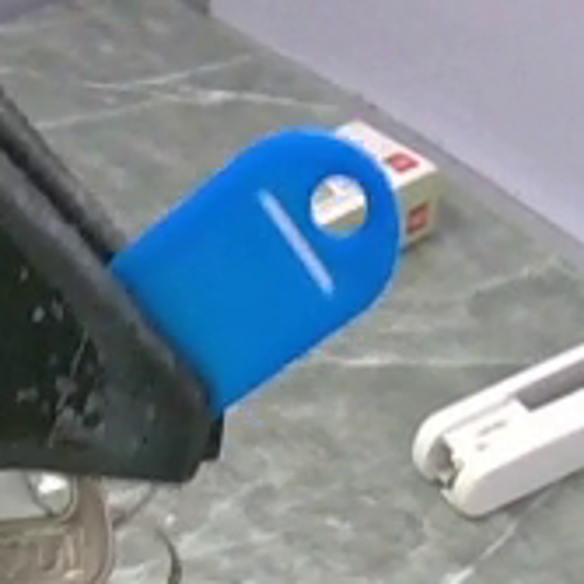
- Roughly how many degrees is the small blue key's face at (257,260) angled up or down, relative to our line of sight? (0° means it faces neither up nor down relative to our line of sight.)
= Down by 15 degrees
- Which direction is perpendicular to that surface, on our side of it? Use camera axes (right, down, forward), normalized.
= x=-0.06, y=0.28, z=-0.96
